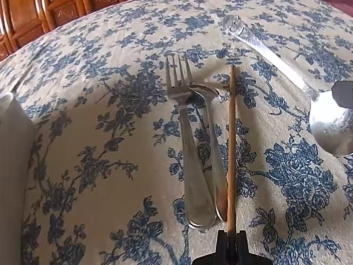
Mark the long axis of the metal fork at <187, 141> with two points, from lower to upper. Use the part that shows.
<204, 228> and <175, 54>
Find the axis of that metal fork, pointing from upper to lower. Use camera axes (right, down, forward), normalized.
(0.09, 0.70, -0.70)
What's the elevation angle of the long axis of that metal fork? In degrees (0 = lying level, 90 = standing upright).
1°
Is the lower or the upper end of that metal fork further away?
Upper
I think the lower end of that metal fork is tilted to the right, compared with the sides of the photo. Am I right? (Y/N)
Y
